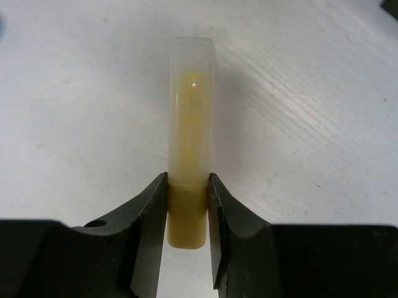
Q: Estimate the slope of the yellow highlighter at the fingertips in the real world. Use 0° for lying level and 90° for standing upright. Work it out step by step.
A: Ends: lower x=186, y=248; upper x=192, y=37
Axis, upper to lower (right, down, forward): x=-0.04, y=0.99, z=0.13
Up: x=-0.11, y=0.24, z=-0.97
Result: 6 degrees.
